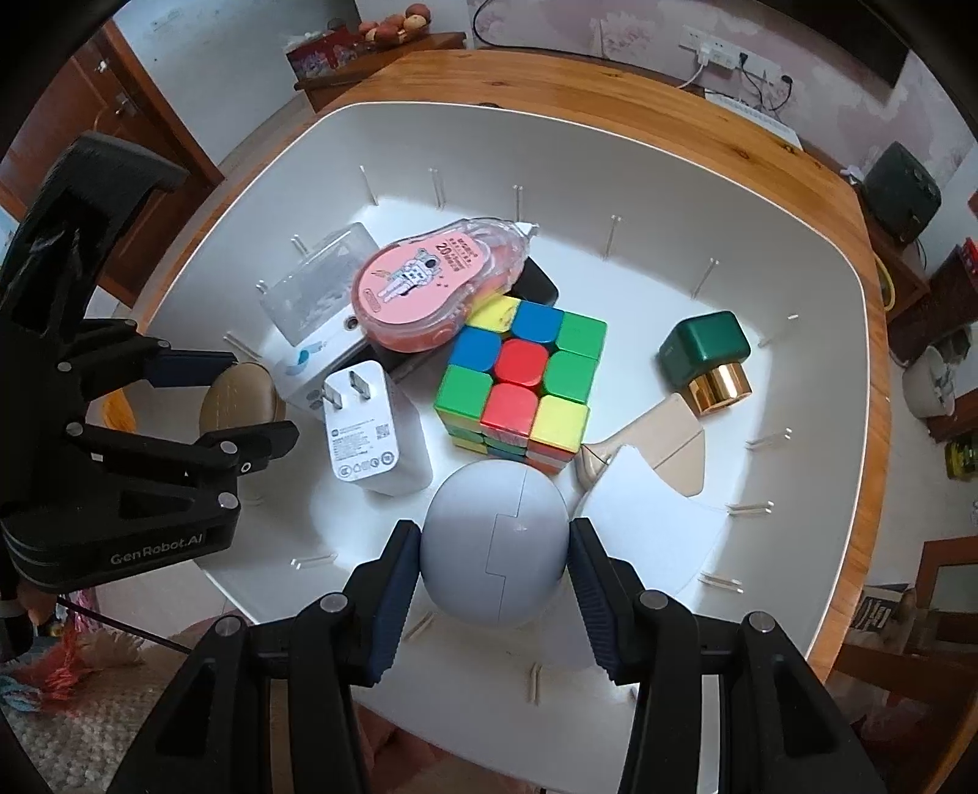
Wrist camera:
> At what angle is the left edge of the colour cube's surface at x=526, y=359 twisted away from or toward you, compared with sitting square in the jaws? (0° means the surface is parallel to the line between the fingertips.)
away from me by 3 deg
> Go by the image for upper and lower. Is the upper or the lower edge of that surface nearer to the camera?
the lower edge
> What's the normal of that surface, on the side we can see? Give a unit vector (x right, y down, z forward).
[-0.07, -0.34, -0.94]
